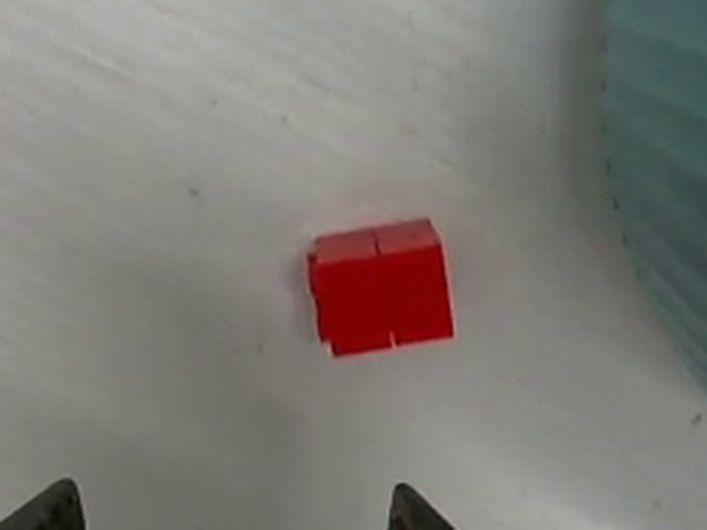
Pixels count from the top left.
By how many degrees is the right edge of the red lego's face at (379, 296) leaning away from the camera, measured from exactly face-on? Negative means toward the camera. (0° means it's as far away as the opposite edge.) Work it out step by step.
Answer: Normal (right, down, forward): [0.04, 0.26, -0.96]
Result: 4
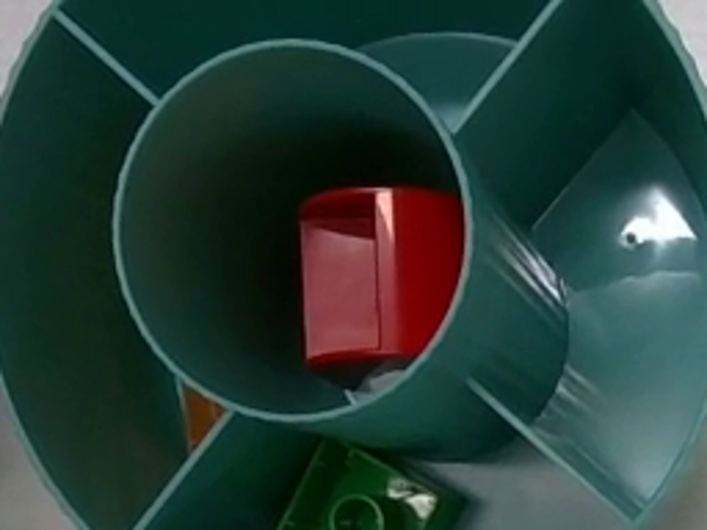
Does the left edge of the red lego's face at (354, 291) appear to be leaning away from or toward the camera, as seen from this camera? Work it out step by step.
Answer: Normal (right, down, forward): [-0.60, -0.29, -0.74]
Result: Away.
